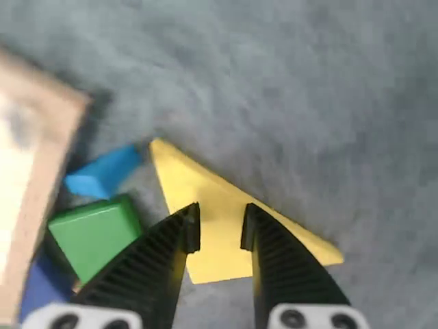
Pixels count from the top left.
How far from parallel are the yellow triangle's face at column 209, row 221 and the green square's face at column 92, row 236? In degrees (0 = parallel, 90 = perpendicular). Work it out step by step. Normal (right, down, forward): [-0.02, 0.49, -0.87]
Other normal: [0.04, 0.42, -0.91]
Result: 6 degrees
